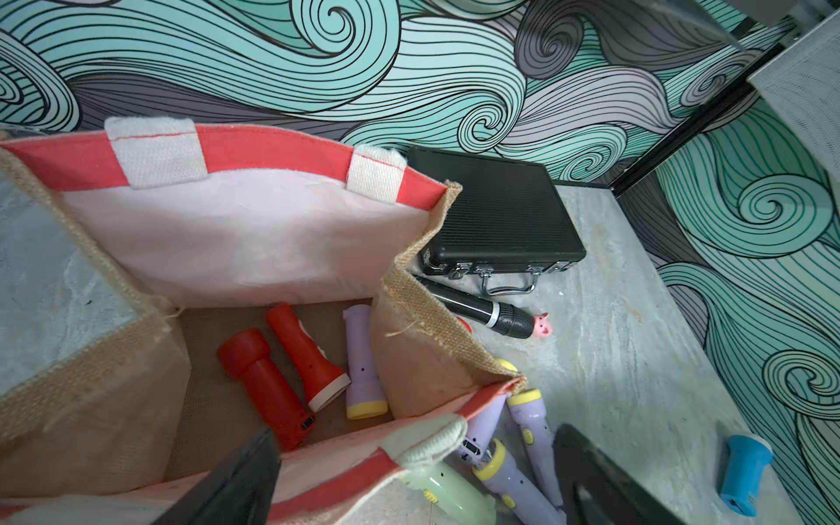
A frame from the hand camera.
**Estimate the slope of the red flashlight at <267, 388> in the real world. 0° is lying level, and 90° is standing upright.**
1°

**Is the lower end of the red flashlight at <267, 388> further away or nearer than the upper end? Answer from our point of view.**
nearer

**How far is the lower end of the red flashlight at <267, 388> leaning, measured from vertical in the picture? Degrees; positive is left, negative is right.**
-33

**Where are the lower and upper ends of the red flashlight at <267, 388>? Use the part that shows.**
<302, 441> and <233, 336>

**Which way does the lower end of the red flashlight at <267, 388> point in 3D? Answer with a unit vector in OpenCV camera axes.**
x=0.64, y=0.76, z=-0.14

